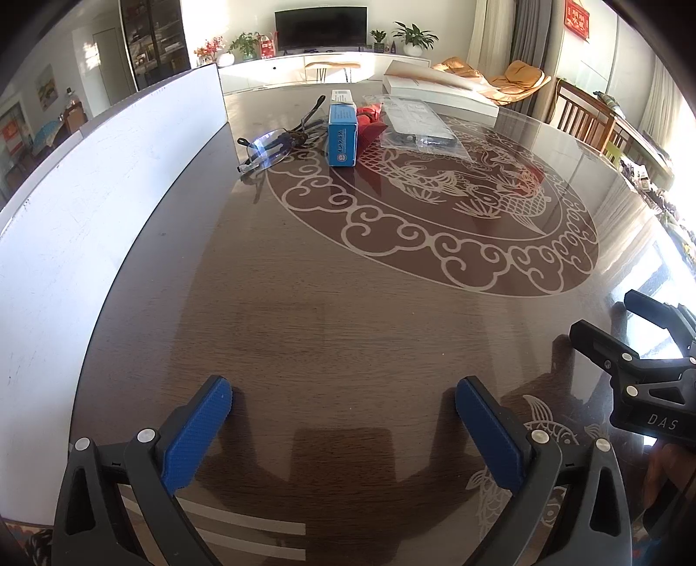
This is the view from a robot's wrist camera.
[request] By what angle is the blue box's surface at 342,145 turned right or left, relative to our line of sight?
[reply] 0 degrees
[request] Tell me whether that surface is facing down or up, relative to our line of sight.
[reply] down
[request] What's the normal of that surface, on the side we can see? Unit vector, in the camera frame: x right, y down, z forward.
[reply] [0.02, 0.80, -0.60]
